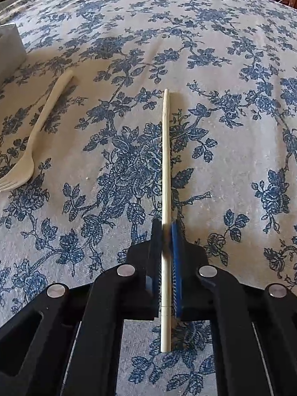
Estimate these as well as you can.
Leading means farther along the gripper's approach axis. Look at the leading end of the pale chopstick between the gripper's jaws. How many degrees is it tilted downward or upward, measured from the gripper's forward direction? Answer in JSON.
{"direction": "up", "degrees": 43}

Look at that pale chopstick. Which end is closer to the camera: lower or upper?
lower

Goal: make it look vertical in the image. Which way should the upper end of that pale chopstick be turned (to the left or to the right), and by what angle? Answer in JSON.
{"turn": "none", "degrees": 0}

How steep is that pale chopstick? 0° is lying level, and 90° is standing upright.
3 deg

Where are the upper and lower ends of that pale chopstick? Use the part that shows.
x=165, y=89 and x=167, y=352

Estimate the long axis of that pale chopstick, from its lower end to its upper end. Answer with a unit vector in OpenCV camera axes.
x=0.03, y=-0.90, z=0.43

